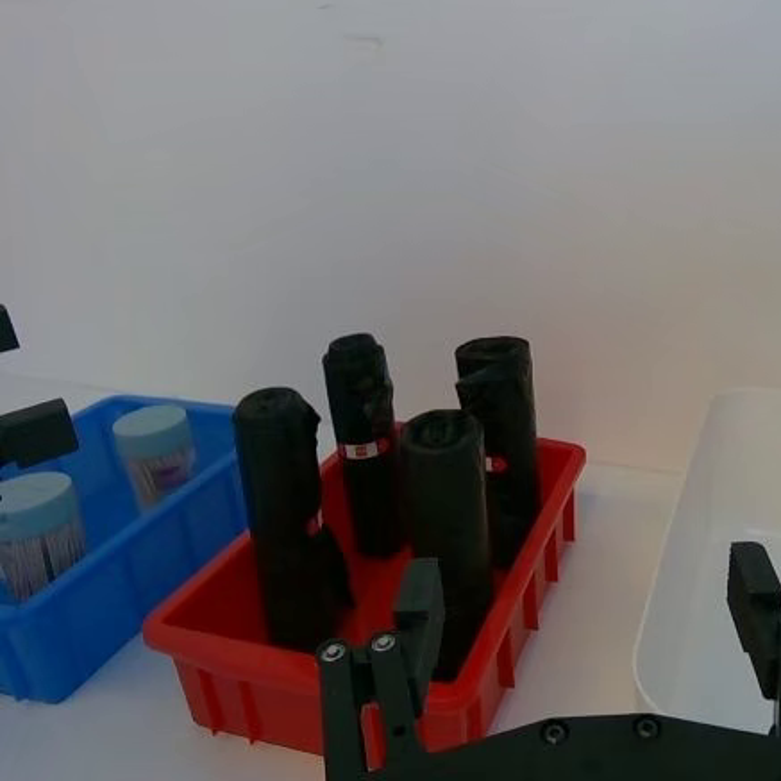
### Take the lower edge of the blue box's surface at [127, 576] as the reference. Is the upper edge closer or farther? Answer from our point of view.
Closer.

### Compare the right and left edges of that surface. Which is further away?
The right edge.

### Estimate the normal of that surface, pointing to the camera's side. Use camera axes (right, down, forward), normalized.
[0.90, 0.17, -0.41]

